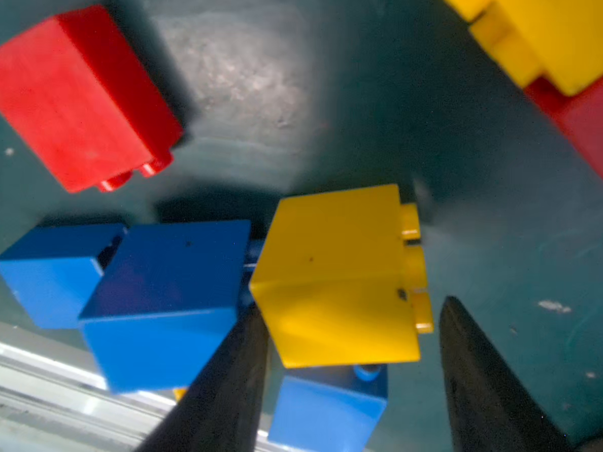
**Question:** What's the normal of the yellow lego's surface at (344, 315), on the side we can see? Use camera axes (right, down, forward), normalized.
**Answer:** (-0.17, 0.62, -0.76)

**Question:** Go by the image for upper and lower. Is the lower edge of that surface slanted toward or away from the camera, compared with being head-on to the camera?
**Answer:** Away.

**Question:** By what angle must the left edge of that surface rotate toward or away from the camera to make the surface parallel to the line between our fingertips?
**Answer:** Turn it toward the camera by 4 degrees.

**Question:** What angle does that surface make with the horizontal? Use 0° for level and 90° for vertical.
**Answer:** 2 degrees.

